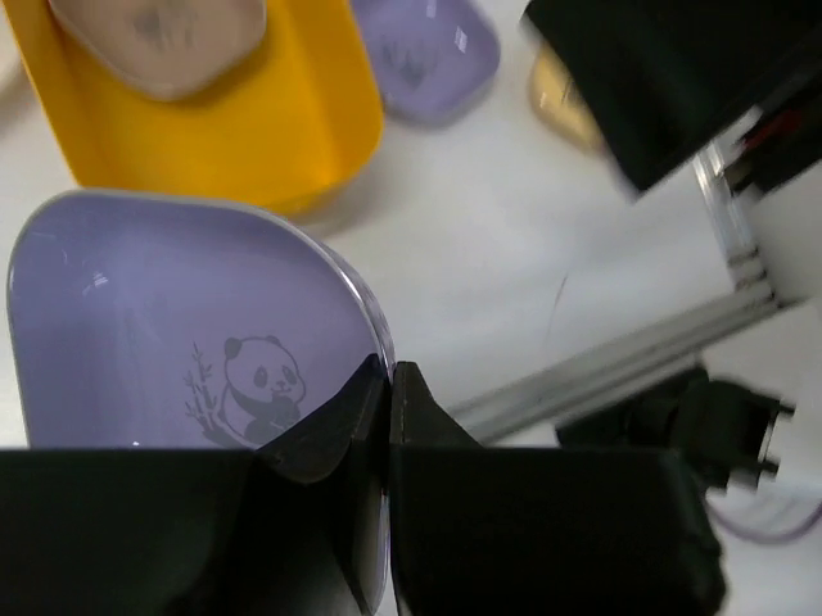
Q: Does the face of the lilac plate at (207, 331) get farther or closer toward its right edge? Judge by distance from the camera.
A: Closer.
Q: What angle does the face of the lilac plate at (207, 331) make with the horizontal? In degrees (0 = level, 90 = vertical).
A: 31°.
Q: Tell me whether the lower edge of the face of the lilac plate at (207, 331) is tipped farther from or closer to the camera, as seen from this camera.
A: Farther.
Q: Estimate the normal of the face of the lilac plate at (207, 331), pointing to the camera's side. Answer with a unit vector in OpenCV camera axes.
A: x=-0.15, y=0.19, z=-0.97
